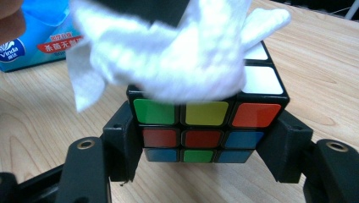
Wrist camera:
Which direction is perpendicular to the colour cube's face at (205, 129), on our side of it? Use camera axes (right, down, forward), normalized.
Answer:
[-0.02, 0.71, -0.70]
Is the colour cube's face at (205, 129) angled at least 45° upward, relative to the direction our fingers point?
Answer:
No.
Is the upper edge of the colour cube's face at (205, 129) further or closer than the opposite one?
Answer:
Closer.
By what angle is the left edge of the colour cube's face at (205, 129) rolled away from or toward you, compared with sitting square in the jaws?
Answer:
Away from me by 1°.
